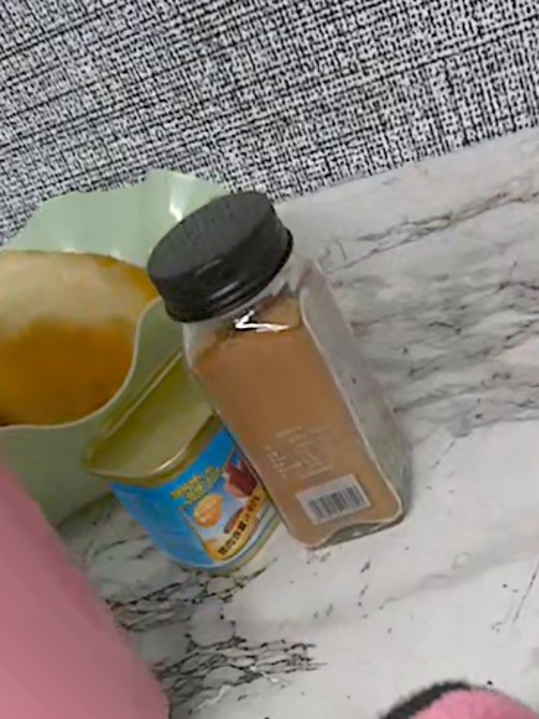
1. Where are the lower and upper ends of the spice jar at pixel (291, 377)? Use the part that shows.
(374, 535) and (201, 205)
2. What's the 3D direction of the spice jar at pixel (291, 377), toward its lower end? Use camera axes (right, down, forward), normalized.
(0.45, 0.79, 0.41)
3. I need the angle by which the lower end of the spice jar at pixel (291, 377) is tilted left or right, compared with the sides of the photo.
right by 28 degrees
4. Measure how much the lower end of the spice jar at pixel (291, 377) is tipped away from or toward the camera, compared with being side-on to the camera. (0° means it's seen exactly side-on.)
away from the camera by 26 degrees
